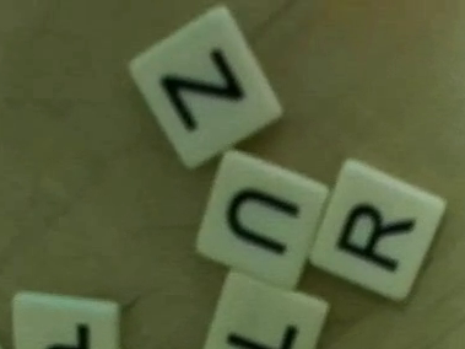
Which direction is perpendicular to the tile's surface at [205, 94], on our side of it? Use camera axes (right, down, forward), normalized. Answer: [-0.23, 0.11, -0.97]
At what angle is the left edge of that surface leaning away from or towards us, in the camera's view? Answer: Away from us by 14 deg.
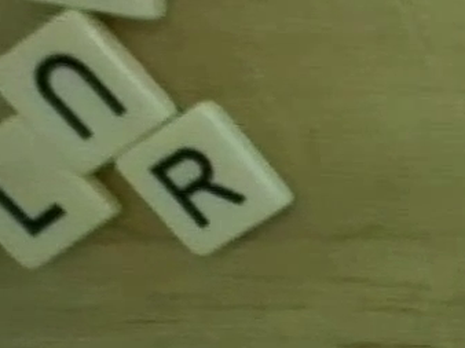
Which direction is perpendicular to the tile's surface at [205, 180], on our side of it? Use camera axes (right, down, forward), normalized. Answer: [-0.44, 0.23, -0.87]
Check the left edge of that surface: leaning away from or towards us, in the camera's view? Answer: Away from us.
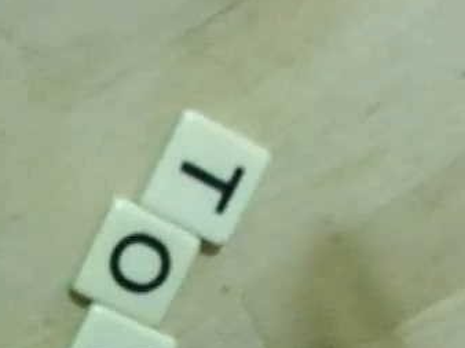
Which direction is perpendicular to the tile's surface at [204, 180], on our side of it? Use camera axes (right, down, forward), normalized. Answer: [0.37, 0.06, -0.93]
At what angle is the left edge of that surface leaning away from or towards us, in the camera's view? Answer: Towards us by 20 deg.
